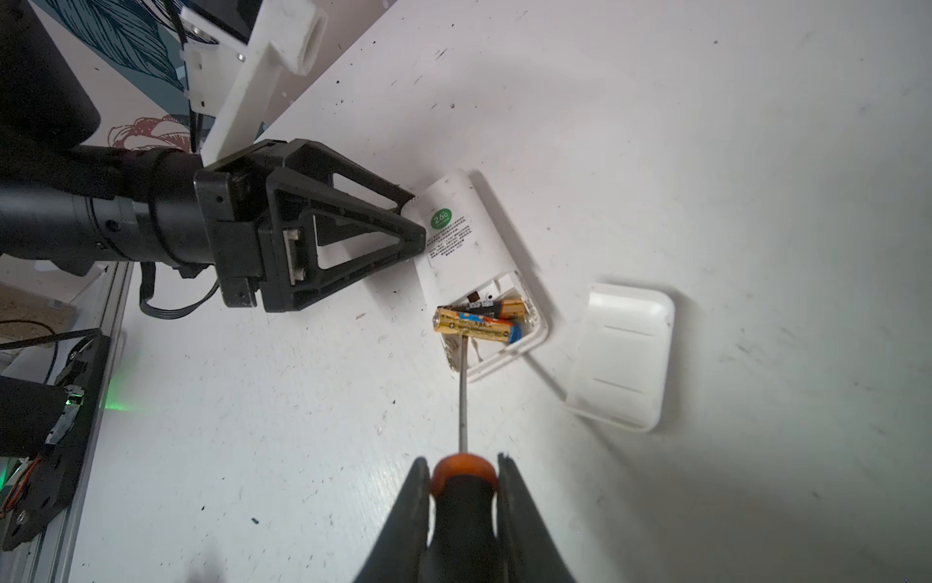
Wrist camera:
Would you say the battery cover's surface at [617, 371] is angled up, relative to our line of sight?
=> Yep
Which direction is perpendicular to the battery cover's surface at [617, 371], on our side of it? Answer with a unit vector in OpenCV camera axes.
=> x=-0.44, y=-0.44, z=-0.79
